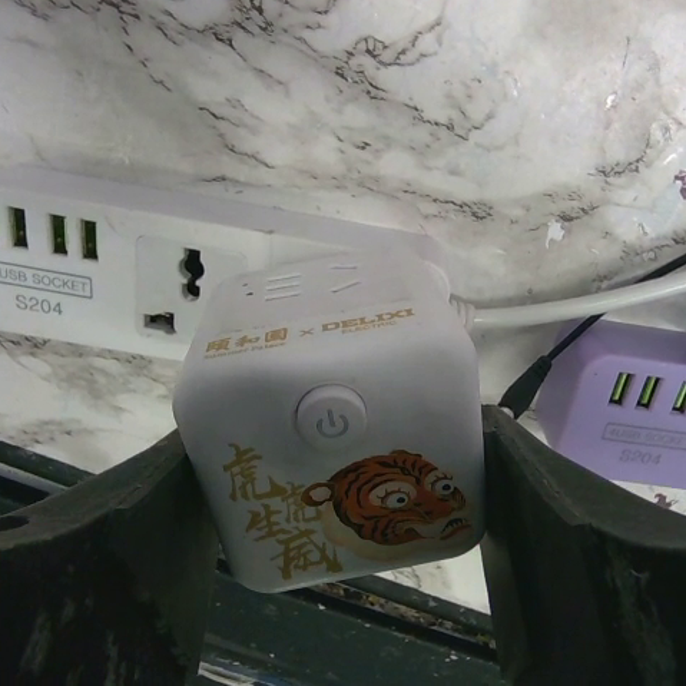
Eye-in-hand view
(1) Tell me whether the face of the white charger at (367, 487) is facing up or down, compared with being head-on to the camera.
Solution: Down
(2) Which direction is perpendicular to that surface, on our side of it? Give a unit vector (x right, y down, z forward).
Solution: [0.02, 0.38, -0.93]
